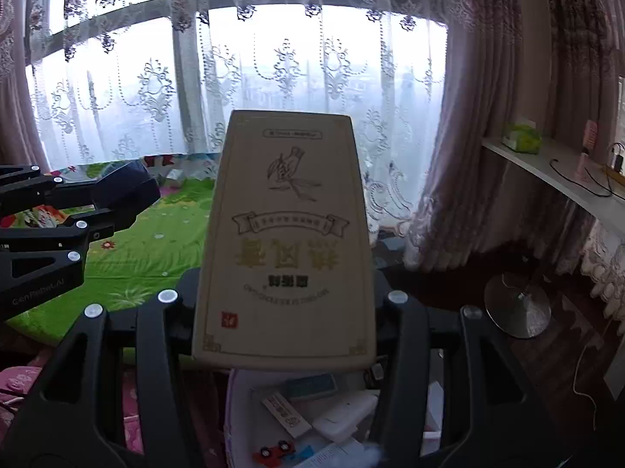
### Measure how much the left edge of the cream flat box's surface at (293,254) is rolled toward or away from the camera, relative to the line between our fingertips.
toward the camera by 1 degree

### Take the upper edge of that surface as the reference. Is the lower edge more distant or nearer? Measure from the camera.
nearer

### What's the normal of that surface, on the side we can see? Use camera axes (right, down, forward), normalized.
[0.11, -0.33, -0.94]

